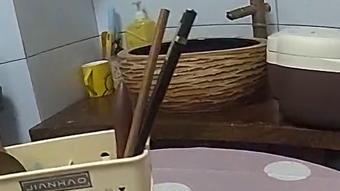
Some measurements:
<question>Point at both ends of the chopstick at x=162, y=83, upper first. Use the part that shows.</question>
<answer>x=192, y=10 and x=133, y=159</answer>
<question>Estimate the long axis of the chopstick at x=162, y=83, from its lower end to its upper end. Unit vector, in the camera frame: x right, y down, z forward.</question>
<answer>x=0.36, y=-0.92, z=-0.16</answer>
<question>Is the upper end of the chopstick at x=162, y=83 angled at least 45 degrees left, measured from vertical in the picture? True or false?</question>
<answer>false</answer>
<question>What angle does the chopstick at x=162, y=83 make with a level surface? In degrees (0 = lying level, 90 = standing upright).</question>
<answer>62 degrees</answer>
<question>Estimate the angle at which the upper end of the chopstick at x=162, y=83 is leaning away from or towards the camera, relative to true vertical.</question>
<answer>away by 2 degrees</answer>
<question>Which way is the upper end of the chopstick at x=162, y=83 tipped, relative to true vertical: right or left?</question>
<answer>right</answer>
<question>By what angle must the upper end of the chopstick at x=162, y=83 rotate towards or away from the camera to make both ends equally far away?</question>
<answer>turn it away from the camera by 9 degrees</answer>
